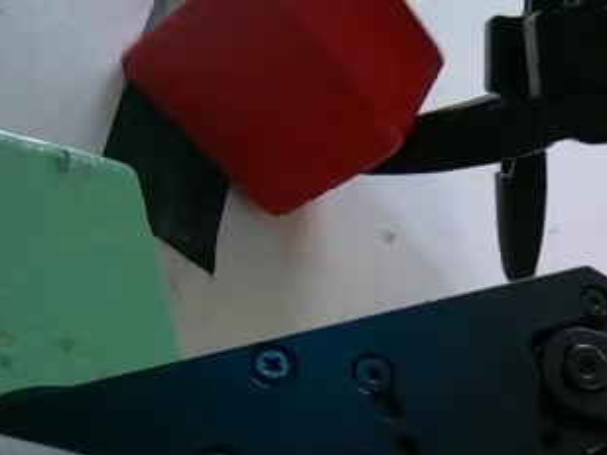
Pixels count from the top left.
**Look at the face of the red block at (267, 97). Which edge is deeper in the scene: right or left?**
Left.

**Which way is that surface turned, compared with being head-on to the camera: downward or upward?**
Down.

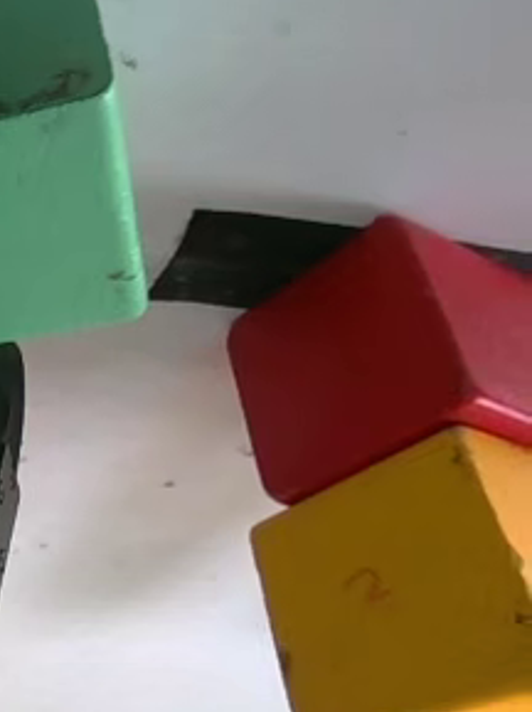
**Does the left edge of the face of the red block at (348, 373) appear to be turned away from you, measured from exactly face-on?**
Yes.

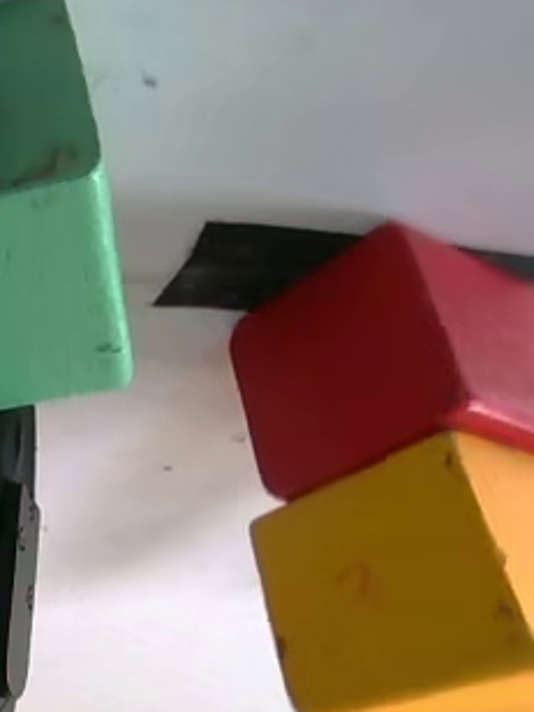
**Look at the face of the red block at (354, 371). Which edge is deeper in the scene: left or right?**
Left.

